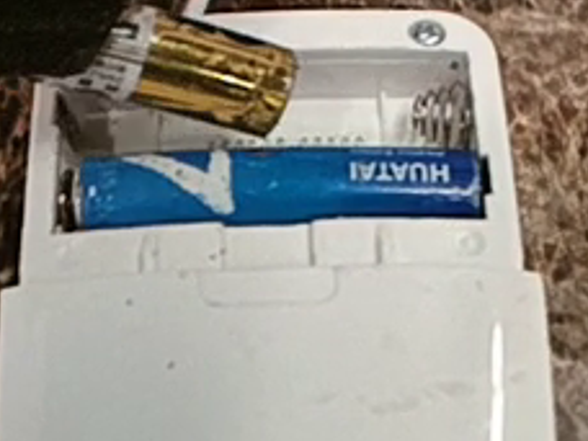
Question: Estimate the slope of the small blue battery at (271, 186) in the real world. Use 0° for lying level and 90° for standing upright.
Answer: 0 degrees

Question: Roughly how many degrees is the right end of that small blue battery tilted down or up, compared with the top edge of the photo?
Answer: 2 degrees up

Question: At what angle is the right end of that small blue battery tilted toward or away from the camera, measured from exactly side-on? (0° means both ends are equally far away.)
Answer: 2 degrees toward

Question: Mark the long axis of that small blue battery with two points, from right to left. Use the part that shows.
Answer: (483, 187) and (59, 200)

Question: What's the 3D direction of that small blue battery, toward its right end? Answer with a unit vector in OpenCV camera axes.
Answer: x=1.00, y=-0.03, z=-0.01

